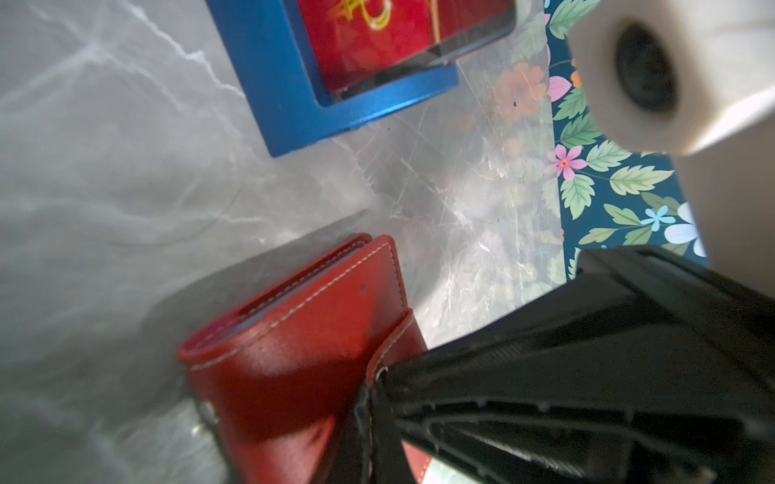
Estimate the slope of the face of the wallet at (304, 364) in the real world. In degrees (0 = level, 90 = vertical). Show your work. Normal (right, down, forward): (0.76, -0.01, -0.65)
Up: (0.76, -0.01, -0.64)
Result: 1°
